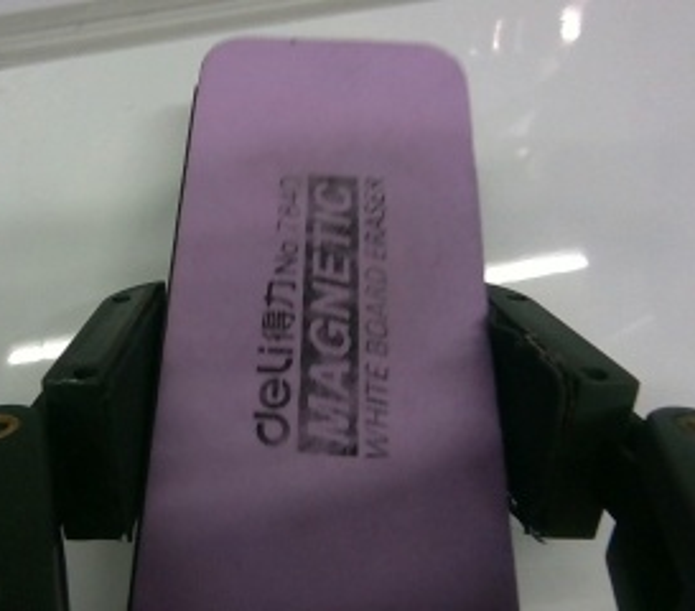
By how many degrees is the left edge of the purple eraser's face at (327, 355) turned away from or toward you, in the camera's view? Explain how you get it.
Normal (right, down, forward): (0.14, -0.31, -0.94)
Result: toward me by 6 degrees
